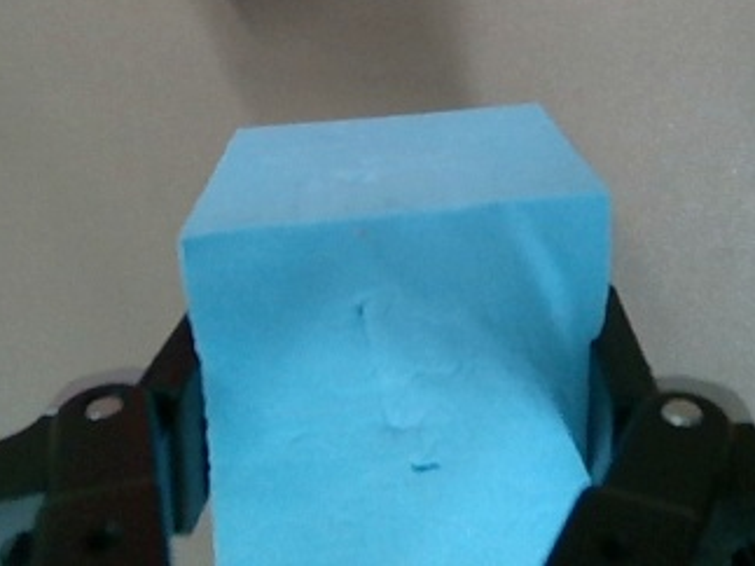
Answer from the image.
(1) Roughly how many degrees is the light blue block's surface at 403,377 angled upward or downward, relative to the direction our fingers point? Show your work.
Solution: Normal (right, down, forward): x=0.03, y=0.40, z=-0.92
Fingers: x=0.10, y=-0.37, z=0.93
Result: 2 degrees down
